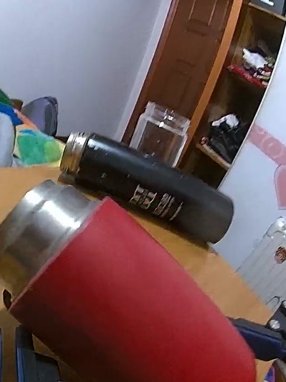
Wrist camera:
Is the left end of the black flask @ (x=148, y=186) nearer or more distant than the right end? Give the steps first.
Ends: left (x=64, y=149); right (x=227, y=231)
Axis, right to left (right, down, forward): x=-0.90, y=-0.41, z=-0.18
Result: Nearer
